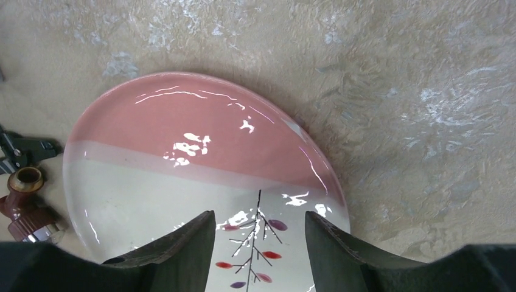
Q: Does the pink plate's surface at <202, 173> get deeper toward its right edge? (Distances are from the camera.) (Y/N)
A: N
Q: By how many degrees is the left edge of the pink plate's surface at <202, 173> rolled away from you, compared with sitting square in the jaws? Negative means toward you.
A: 16
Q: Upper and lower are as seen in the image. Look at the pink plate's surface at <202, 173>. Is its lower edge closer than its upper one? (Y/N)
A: N
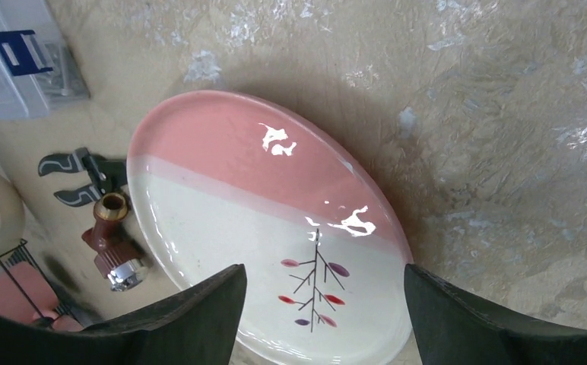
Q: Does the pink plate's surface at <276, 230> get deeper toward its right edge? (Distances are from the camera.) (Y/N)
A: N
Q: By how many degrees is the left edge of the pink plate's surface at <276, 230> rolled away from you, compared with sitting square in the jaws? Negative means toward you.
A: 27
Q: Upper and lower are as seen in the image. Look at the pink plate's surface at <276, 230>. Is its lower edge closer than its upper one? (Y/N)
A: N
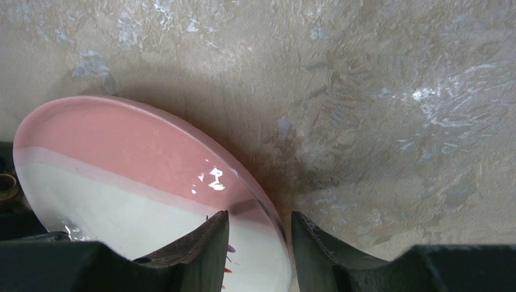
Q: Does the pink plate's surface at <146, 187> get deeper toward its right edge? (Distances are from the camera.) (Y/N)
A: N
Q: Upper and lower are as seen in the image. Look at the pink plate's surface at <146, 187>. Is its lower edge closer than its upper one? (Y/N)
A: N
